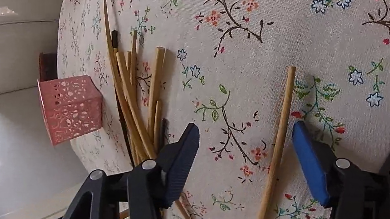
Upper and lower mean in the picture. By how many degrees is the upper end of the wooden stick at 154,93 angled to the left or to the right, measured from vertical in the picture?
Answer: 8° to the right.
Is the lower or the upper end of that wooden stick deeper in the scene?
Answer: The lower end.
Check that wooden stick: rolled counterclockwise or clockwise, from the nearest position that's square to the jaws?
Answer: Clockwise.
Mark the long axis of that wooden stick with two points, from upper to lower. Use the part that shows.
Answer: 162,47 and 149,140
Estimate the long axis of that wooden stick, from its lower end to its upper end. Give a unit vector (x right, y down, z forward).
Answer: x=0.21, y=-0.86, z=-0.48
